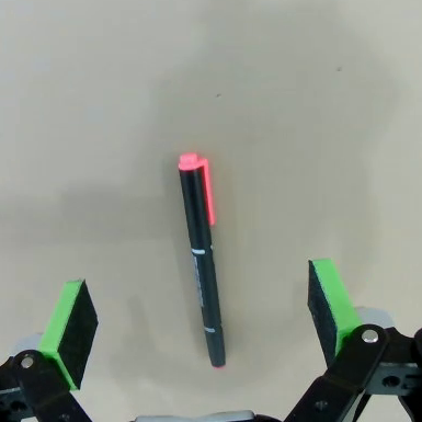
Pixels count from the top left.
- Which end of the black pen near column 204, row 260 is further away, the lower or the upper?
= The lower end
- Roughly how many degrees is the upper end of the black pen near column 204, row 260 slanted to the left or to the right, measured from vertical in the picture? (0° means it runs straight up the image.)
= 7 degrees to the left
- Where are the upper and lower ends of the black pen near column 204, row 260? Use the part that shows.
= column 191, row 153 and column 217, row 367
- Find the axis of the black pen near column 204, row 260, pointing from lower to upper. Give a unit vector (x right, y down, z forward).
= [-0.10, -0.91, -0.41]
